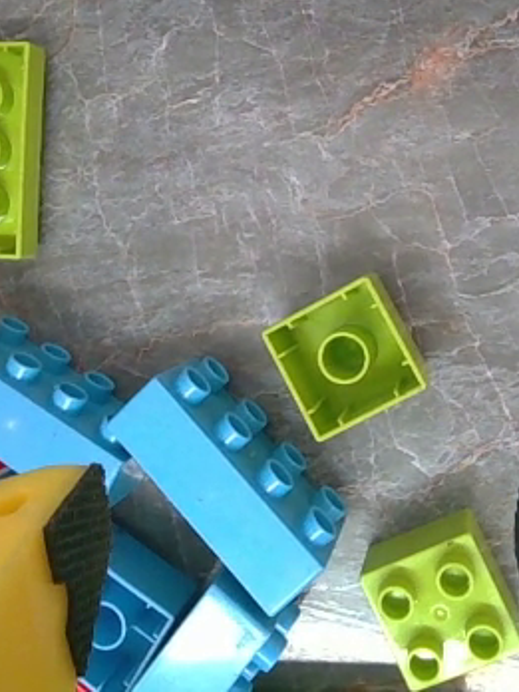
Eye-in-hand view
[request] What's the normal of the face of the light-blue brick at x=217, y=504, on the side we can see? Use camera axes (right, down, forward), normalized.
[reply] (-0.26, 0.14, -0.96)
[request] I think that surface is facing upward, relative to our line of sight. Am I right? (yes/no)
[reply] no
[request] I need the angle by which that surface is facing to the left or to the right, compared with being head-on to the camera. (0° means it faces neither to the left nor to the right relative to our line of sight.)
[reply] 19 degrees left
